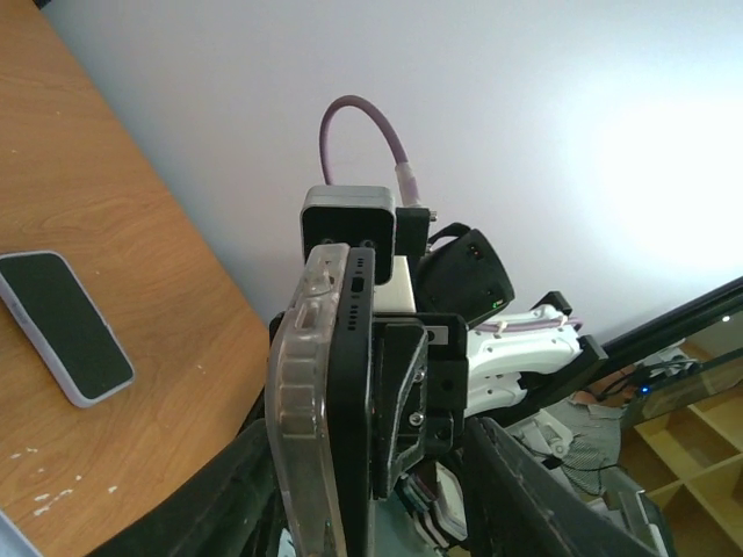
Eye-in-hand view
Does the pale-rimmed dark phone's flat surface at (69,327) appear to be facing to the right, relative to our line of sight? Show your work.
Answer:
Normal (right, down, forward): [0.85, -0.50, -0.18]
Result: yes
